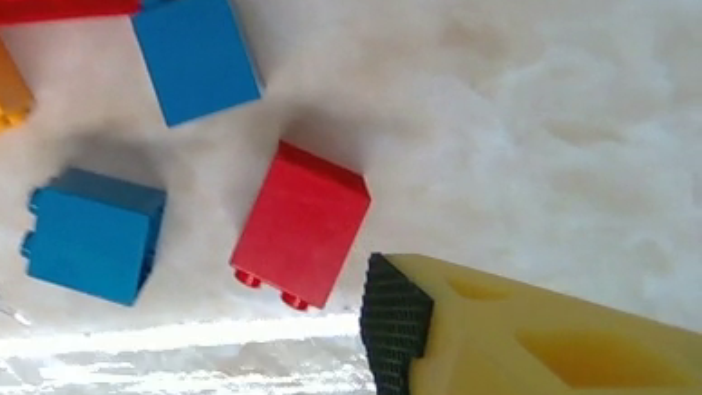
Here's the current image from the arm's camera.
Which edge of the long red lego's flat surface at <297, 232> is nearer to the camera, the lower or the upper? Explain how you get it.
Normal (right, down, forward): x=0.05, y=0.23, z=-0.97
Result: upper
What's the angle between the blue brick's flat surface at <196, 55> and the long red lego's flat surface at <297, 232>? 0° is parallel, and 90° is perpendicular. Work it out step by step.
Normal (right, down, forward): x=0.05, y=0.23, z=-0.97
Other normal: x=0.05, y=0.23, z=-0.97
Result: 0 degrees
